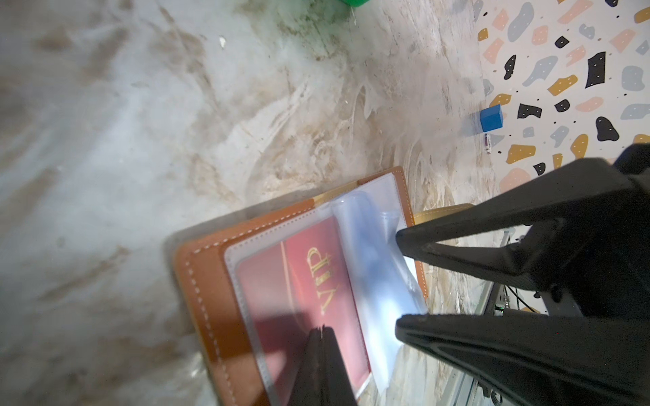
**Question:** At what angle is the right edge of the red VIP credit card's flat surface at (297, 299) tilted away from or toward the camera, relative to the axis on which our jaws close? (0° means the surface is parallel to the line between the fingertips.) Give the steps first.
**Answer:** Normal (right, down, forward): (0.70, -0.11, -0.70)
Line between the fingertips: (1.00, 0.00, 0.01)
Result: 44° away

